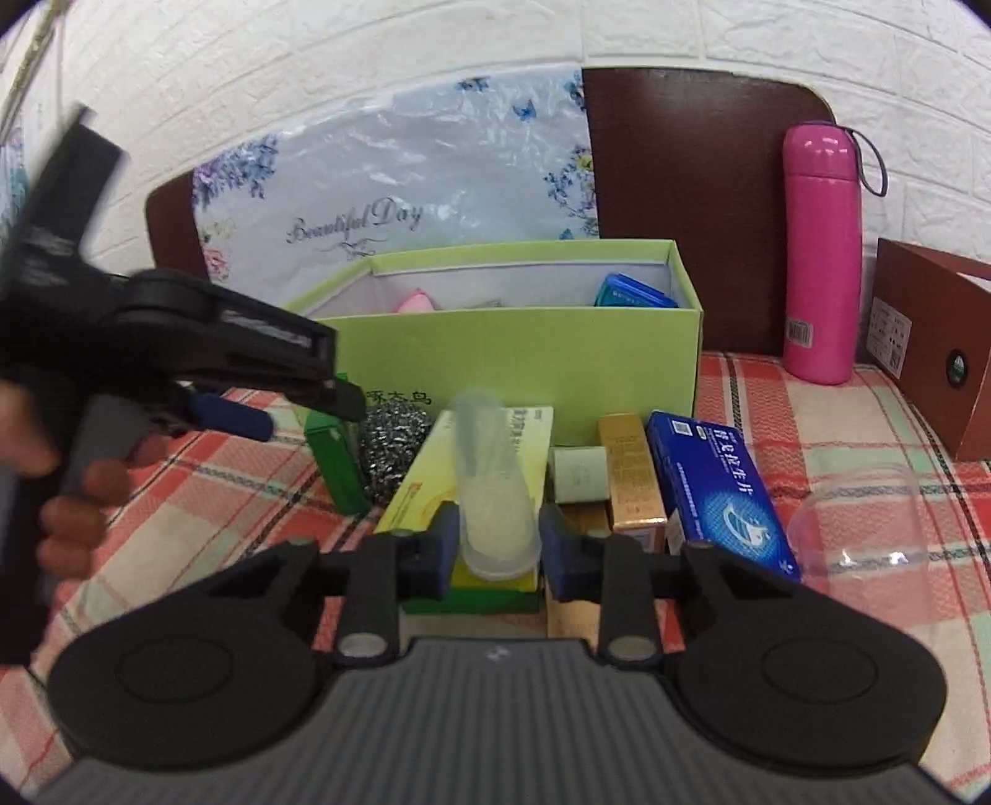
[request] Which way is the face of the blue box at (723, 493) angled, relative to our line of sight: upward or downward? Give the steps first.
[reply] Normal (right, down, forward): (0.17, -0.81, -0.56)
Result: Upward.
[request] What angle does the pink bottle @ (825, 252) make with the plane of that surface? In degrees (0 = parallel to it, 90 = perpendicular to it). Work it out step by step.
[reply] Ends: upper (820, 122); lower (813, 382)
Axis, lower to upper (right, down, forward): (-0.11, -0.90, -0.42)
Other normal: (0.17, -0.81, -0.56)
Result: 71°.
